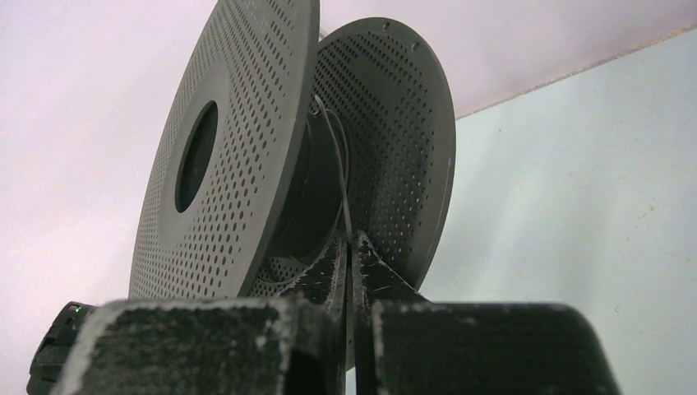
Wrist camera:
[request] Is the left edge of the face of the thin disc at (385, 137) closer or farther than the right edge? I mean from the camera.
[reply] farther
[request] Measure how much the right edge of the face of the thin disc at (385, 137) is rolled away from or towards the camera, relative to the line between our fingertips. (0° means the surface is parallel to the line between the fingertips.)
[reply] towards by 50°
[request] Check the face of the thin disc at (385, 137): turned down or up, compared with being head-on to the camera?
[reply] up
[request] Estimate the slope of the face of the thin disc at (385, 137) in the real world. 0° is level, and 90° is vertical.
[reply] 23°
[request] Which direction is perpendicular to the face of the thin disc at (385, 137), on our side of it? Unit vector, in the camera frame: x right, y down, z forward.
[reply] (-0.77, -0.22, -0.60)
